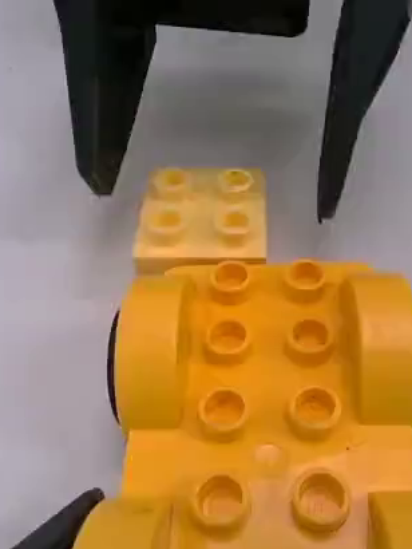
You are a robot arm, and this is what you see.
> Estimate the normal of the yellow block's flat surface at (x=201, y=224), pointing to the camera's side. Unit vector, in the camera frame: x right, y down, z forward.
[-0.13, -0.69, -0.72]
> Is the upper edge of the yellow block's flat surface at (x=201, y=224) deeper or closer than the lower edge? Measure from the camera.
deeper
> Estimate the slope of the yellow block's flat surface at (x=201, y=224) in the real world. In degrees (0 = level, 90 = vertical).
4 degrees
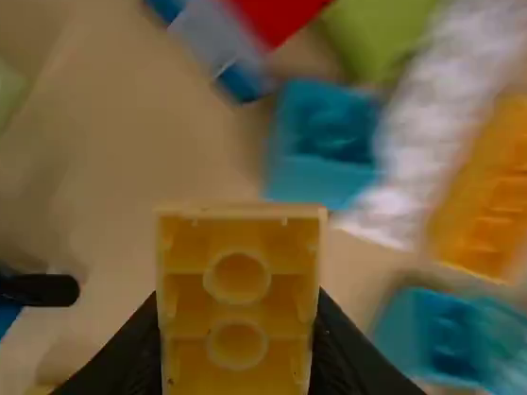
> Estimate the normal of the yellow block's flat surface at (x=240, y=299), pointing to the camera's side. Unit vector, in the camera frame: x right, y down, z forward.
[0.10, 0.37, -0.92]
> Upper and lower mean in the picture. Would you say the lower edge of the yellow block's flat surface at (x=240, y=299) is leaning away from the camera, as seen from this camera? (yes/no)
yes
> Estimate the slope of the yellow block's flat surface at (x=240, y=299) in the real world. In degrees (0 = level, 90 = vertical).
4 degrees
